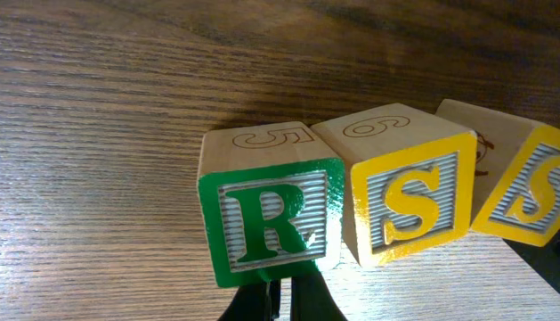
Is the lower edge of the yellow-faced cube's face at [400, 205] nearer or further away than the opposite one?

further away

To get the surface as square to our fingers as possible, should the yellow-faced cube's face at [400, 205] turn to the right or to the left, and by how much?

turn it 11° to the left

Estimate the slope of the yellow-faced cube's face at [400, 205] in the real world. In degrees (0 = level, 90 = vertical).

1°

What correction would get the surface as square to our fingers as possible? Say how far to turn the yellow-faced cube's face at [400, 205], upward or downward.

turn it 5° downward

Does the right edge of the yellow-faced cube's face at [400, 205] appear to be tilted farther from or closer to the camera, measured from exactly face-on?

farther from the camera

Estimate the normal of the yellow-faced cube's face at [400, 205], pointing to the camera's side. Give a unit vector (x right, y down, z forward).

x=0.19, y=0.36, z=-0.91

